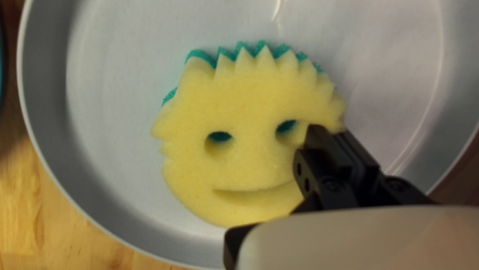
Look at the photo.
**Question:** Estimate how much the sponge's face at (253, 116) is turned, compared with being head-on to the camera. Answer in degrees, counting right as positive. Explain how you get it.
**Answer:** Normal (right, down, forward): x=0.09, y=0.41, z=-0.91
Result: 8

